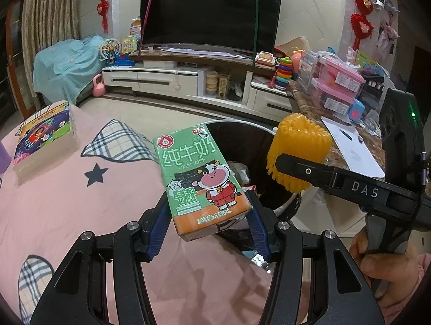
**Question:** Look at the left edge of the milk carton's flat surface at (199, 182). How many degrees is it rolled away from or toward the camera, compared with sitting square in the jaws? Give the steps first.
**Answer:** Normal (right, down, forward): [0.01, -0.57, -0.82]
Line between the fingertips: [1.00, 0.00, 0.06]
Result: 2 degrees away from the camera

